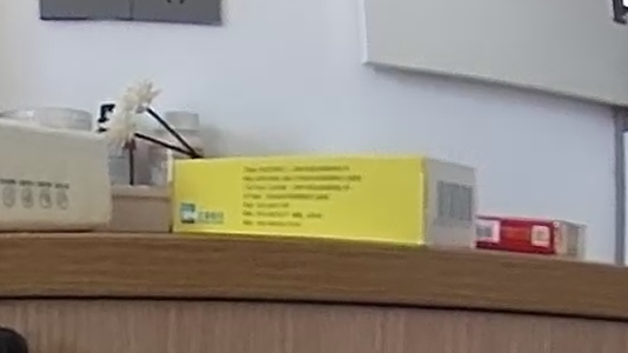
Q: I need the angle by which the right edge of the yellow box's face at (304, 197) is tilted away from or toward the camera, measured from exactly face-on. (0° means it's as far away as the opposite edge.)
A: toward by 38 deg
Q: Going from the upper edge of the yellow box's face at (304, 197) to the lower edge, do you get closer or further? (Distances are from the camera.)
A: closer
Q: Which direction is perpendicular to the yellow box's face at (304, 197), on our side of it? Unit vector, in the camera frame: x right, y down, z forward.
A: [-0.60, -0.15, -0.78]
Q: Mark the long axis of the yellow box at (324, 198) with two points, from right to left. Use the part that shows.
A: (474, 206) and (172, 195)
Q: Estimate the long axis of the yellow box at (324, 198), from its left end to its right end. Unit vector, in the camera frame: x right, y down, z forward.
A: [0.80, -0.01, -0.60]
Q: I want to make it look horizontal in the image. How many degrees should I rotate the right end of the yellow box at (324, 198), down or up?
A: turn it up by 2 deg
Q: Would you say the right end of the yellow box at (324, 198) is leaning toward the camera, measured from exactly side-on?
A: yes
